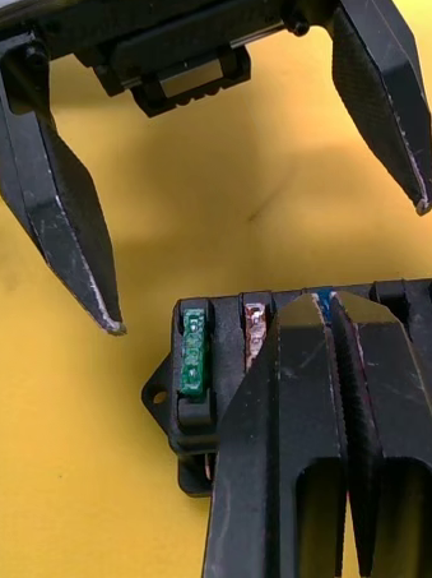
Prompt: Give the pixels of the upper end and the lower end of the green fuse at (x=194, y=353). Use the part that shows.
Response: (x=194, y=309) and (x=194, y=398)

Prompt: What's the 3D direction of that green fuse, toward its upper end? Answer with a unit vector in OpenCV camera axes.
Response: (-0.03, -0.85, 0.53)

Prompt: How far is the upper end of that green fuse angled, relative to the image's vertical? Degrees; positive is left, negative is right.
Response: 0

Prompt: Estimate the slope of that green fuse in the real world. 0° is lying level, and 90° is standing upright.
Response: 2°.

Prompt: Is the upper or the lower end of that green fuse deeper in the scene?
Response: The upper end.

